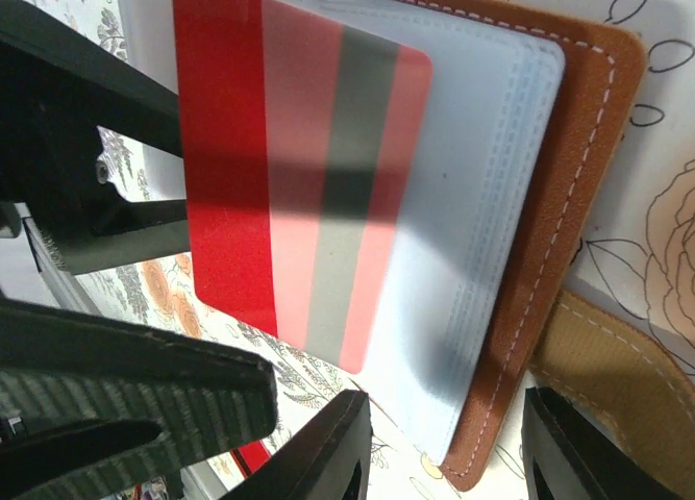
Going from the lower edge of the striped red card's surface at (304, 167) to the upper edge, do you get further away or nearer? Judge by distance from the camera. nearer
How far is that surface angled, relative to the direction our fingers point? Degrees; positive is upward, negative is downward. -1
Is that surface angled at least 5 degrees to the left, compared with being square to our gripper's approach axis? yes
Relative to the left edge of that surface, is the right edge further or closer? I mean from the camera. closer
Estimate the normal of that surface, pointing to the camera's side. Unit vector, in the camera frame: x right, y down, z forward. x=-0.56, y=0.41, z=-0.72
